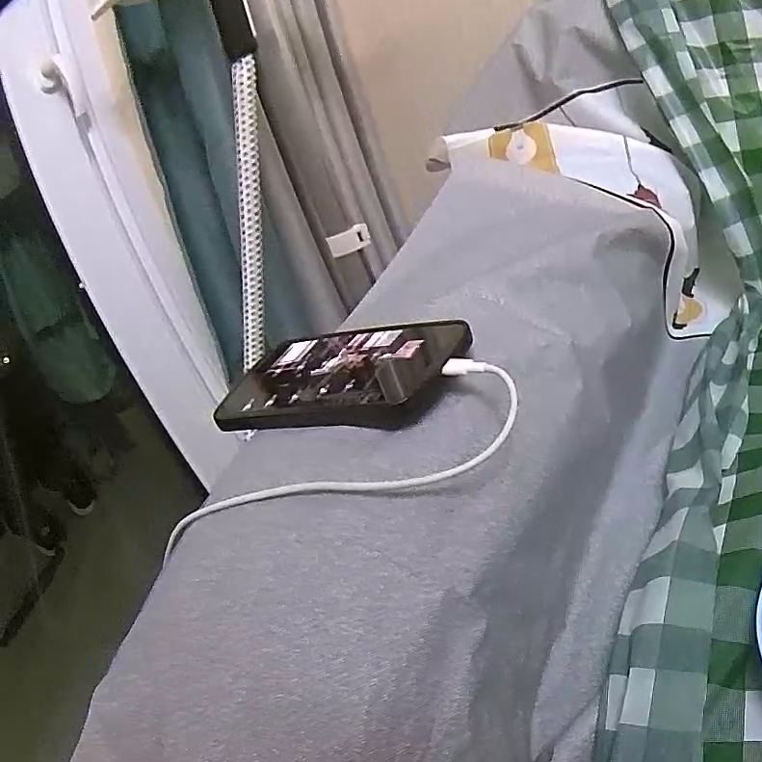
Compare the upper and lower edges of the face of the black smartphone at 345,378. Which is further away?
Upper
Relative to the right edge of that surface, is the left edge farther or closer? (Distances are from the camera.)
Farther
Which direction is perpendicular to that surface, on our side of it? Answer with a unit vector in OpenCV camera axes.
x=-0.39, y=-0.80, z=-0.46
